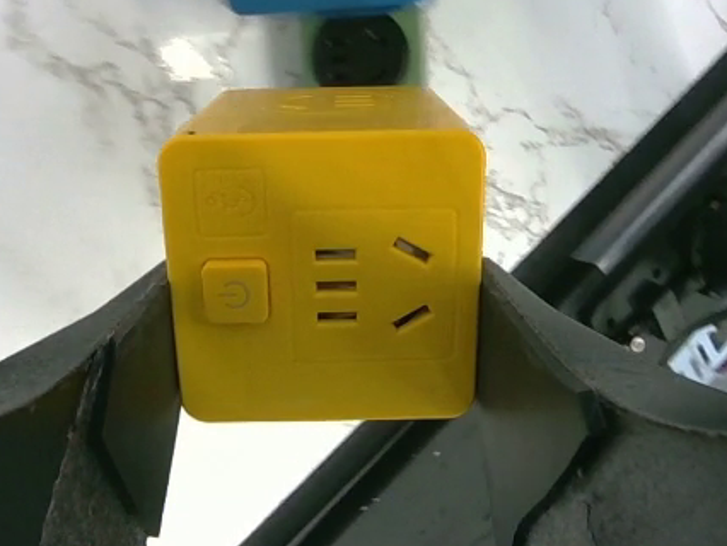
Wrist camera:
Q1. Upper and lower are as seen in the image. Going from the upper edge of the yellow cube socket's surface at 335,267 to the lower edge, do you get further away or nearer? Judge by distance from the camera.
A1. Further away.

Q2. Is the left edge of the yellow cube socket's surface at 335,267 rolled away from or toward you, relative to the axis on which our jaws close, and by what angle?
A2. 2 deg toward.

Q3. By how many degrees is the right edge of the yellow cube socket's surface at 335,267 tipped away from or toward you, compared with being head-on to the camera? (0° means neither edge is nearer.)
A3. 2 deg away.

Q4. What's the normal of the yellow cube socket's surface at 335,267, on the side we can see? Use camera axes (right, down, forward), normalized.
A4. x=0.07, y=0.35, z=-0.93

